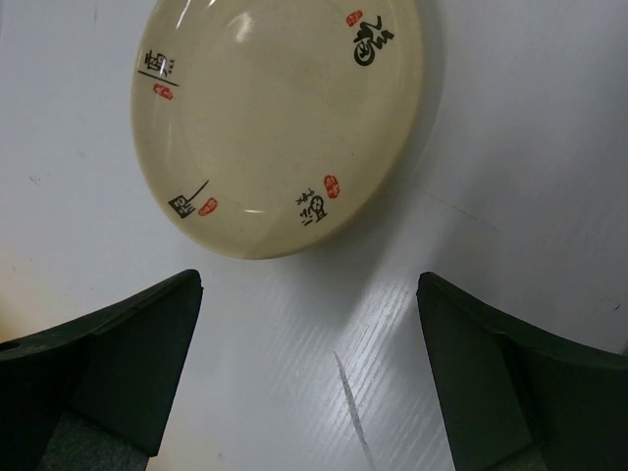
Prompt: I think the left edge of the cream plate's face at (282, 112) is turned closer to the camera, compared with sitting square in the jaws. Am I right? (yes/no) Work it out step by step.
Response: Normal (right, down, forward): x=-0.46, y=0.03, z=-0.89
Line between the fingertips: x=1.00, y=0.00, z=-0.03
Result: No

